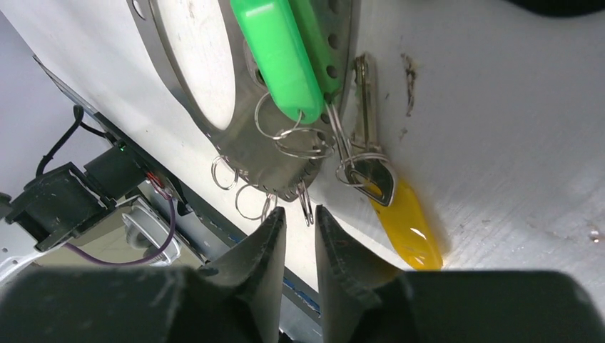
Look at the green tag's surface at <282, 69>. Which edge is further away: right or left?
The left edge

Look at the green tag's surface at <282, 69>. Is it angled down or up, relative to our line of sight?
Down

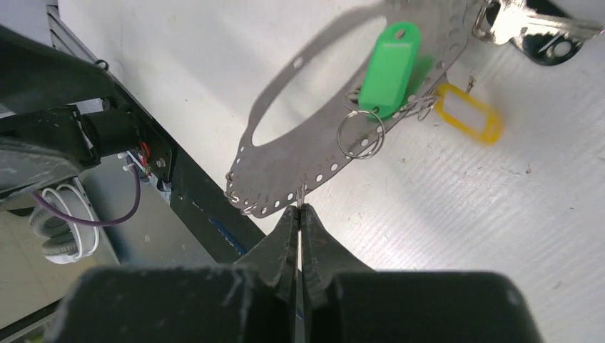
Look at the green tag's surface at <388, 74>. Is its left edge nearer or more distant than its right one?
More distant

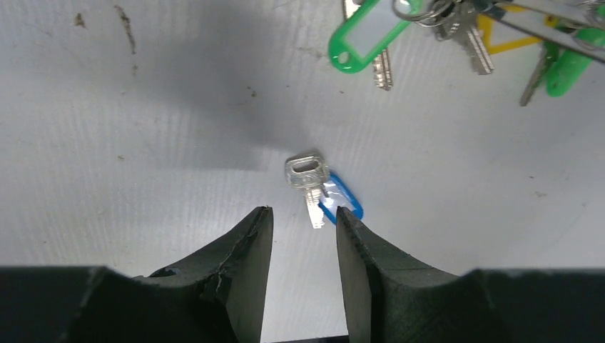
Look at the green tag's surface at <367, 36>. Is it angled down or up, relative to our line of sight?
Down

